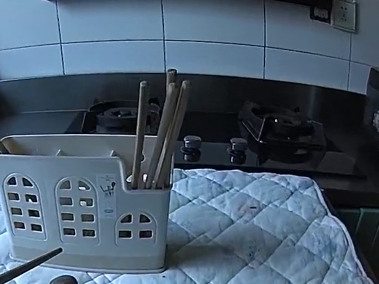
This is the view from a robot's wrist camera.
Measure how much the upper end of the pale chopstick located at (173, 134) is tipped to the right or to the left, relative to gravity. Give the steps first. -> Ends: upper (187, 79); lower (158, 189)
Axis, lower to upper (right, down, forward): [0.23, -0.68, -0.70]
Up: [0.05, -0.94, -0.33]
Result: right by 11°
